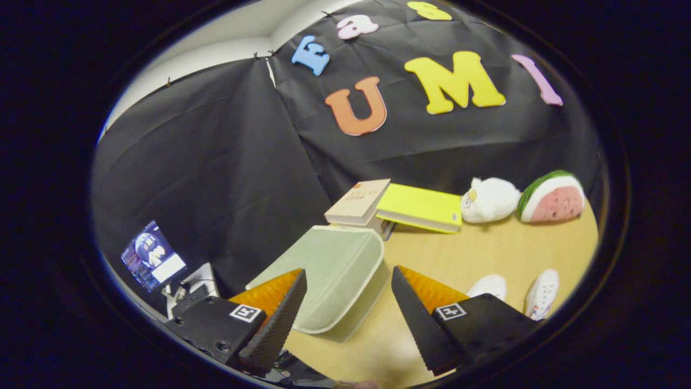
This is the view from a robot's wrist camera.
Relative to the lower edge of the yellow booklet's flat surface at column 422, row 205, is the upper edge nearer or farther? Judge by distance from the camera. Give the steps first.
Normal (right, down, forward): x=-0.10, y=-0.79, z=-0.60
Result: farther

